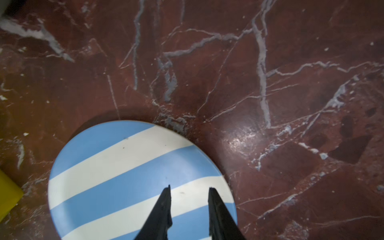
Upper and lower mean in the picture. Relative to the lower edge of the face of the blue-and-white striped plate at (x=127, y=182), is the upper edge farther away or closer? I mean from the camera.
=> closer
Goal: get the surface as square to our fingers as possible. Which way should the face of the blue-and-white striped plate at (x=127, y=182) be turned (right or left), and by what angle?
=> turn it 7° right
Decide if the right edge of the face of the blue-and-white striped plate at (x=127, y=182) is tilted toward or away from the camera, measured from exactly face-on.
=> toward the camera
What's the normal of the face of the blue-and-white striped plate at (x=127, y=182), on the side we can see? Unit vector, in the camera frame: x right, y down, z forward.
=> (-0.08, 0.26, -0.96)
